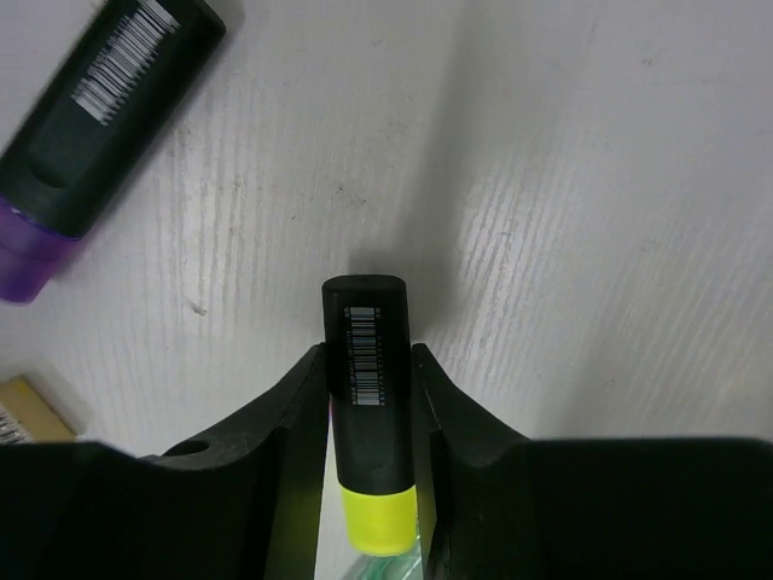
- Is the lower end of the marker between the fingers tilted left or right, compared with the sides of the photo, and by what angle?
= 3 degrees right
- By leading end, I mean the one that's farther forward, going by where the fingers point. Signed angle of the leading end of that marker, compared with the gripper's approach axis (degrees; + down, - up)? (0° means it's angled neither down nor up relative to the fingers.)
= -62
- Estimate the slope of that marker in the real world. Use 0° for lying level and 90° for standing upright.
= 4 degrees
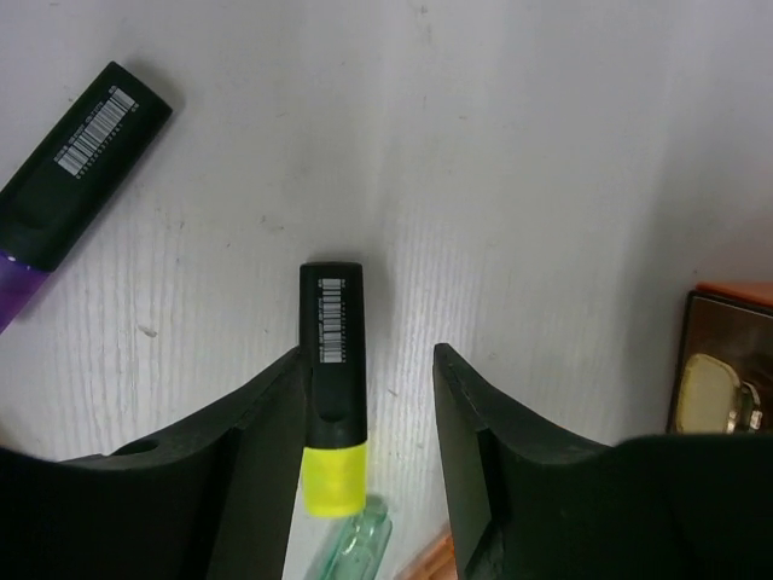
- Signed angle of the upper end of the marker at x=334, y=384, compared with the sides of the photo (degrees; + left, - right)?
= 0
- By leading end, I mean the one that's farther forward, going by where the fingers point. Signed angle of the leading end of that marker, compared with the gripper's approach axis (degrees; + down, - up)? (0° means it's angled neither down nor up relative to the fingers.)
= -48
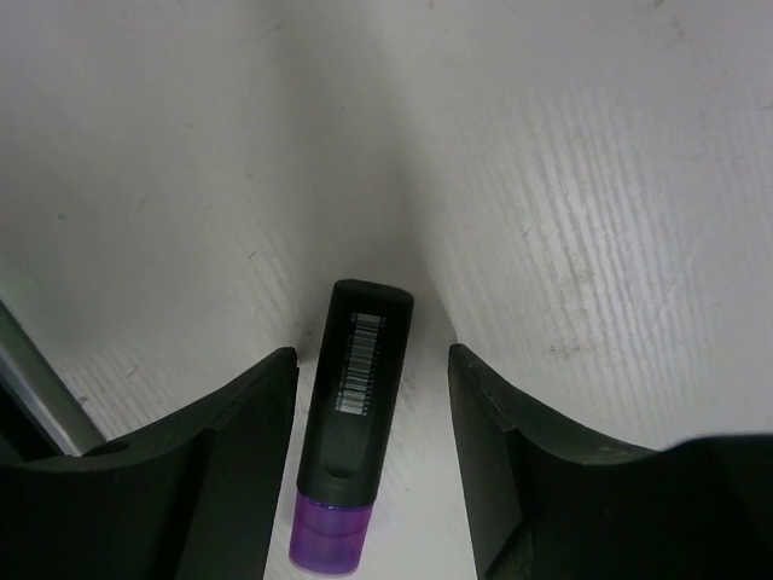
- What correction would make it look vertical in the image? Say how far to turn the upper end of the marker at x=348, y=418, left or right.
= turn it 9 degrees left
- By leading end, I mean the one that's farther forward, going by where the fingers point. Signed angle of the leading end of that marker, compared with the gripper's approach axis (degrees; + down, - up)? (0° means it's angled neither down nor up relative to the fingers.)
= -57
